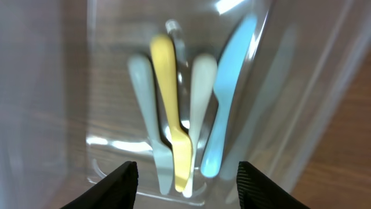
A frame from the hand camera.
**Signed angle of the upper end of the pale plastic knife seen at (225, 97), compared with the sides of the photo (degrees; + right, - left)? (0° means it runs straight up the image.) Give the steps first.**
Ends: upper (242, 13); lower (208, 177)
Result: 12

